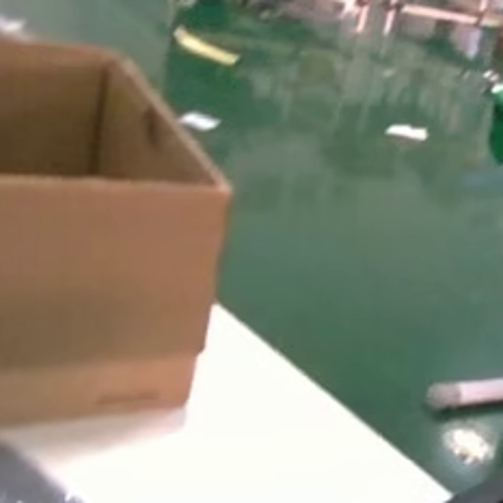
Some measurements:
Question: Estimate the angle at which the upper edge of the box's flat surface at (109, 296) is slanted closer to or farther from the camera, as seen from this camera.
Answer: Closer to the camera by 34 degrees.

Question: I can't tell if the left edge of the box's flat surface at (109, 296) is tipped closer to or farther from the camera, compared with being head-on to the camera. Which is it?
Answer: Closer to the camera.

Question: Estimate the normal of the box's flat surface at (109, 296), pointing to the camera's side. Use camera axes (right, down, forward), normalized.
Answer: x=0.31, y=0.51, z=-0.80

